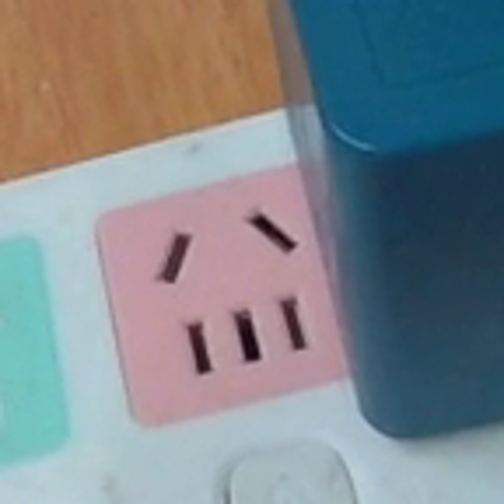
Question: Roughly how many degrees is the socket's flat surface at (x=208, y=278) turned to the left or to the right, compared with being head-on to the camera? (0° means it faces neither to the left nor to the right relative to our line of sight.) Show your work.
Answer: Normal (right, down, forward): [-0.12, -0.49, -0.86]
Result: Left by 10 degrees.

